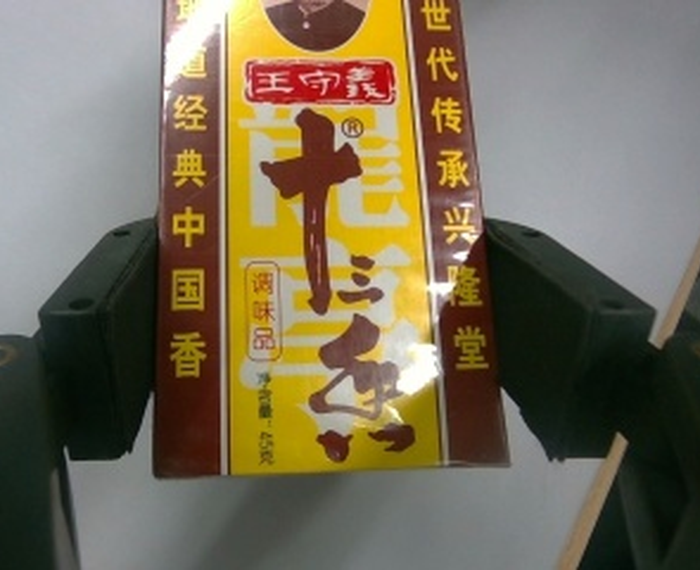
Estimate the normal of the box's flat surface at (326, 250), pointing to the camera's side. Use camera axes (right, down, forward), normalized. [0.19, -0.21, -0.96]
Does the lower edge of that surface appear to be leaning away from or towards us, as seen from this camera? Towards us
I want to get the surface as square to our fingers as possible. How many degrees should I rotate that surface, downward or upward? Turn it 30 degrees downward
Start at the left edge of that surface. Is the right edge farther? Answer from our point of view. Yes
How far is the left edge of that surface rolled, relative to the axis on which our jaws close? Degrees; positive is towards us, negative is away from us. 4
